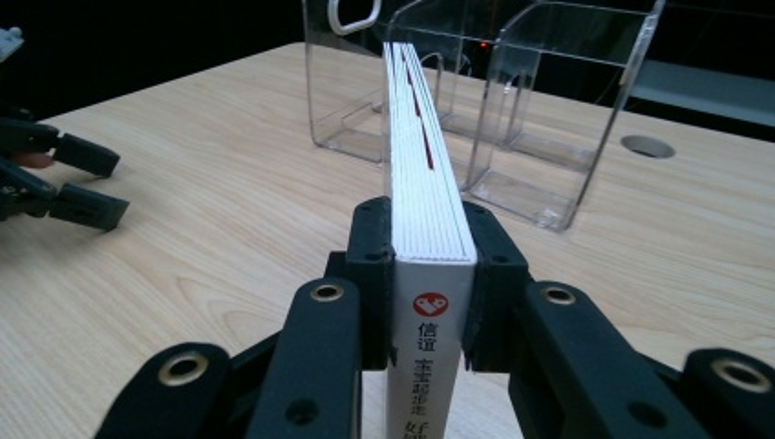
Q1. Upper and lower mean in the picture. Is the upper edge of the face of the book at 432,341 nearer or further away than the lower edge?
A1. nearer

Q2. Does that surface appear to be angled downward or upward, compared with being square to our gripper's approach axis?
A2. downward

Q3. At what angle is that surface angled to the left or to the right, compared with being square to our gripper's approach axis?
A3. 1° to the right

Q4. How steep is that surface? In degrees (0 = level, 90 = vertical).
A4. 81°

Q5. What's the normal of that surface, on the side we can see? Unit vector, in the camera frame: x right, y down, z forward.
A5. (0.02, 0.49, -0.87)

